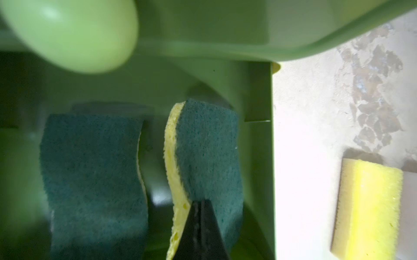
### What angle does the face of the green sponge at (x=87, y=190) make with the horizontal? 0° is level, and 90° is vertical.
2 deg

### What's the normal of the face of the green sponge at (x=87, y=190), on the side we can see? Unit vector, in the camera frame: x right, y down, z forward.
(0.25, -0.03, -0.97)

